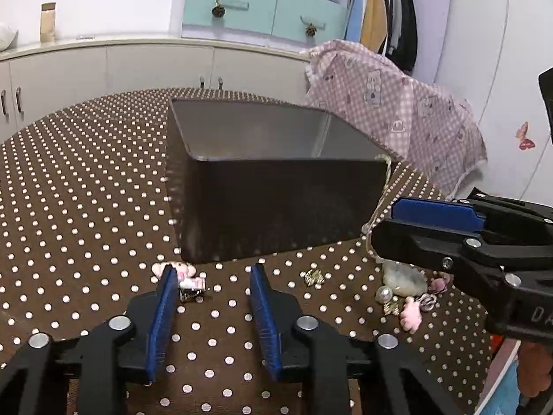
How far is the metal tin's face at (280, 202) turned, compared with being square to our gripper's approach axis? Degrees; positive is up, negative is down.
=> -24
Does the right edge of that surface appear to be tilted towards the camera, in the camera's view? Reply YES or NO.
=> NO
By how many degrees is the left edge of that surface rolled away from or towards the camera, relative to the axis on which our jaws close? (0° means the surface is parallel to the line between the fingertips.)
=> Towards the camera by 14°
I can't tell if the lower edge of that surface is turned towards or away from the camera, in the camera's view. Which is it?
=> Away from the camera
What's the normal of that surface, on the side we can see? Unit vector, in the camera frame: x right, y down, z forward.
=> (0.41, 0.62, -0.67)
